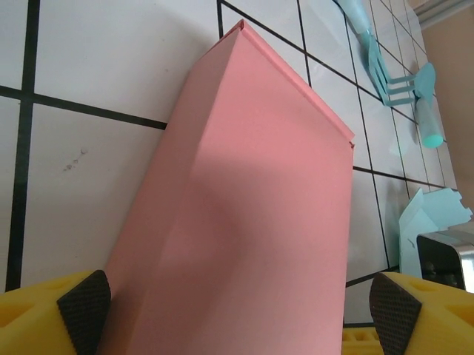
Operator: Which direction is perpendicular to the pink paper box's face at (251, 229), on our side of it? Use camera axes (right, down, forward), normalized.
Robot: [0.65, -0.22, -0.73]
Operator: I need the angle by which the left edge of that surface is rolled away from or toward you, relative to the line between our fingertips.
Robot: Toward me by 41°.
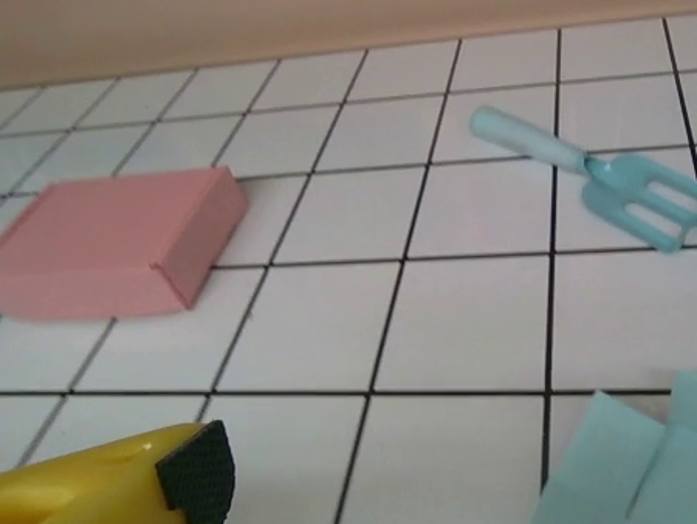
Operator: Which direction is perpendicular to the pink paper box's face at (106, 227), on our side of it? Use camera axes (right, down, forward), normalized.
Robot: [-0.33, -0.66, -0.67]
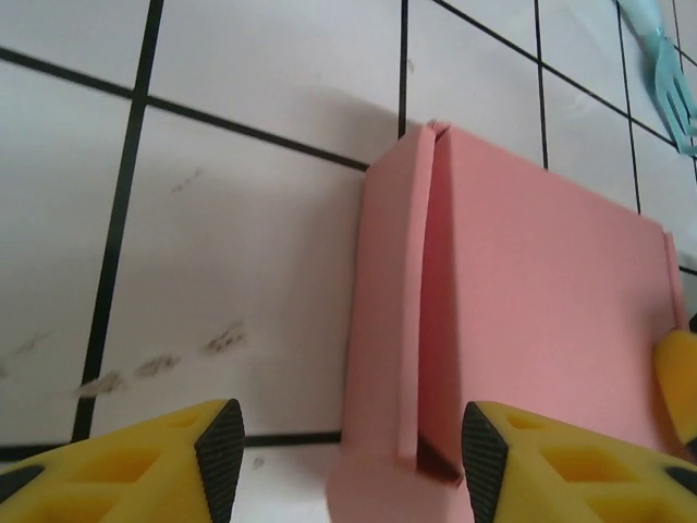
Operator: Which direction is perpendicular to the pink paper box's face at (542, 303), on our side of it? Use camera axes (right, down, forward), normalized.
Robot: [0.51, -0.23, -0.83]
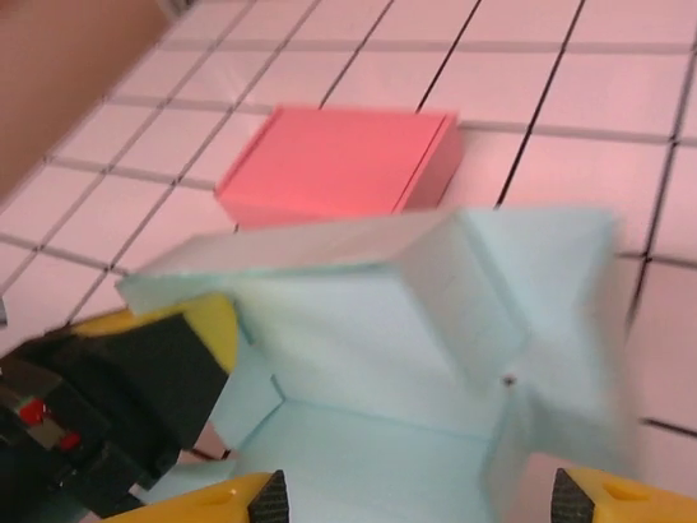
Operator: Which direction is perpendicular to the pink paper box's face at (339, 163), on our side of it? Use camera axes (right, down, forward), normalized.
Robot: [-0.35, -0.59, -0.73]
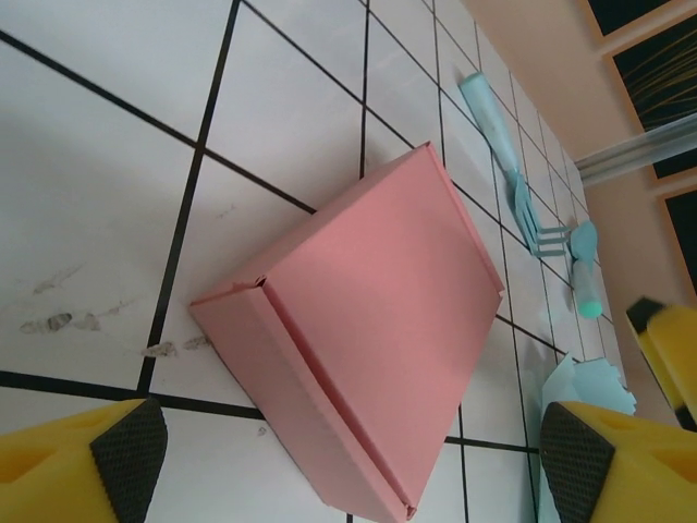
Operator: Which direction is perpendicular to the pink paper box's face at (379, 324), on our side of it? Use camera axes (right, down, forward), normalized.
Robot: [0.72, -0.25, -0.65]
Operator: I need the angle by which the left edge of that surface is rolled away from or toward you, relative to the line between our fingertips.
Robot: Toward me by 46°.
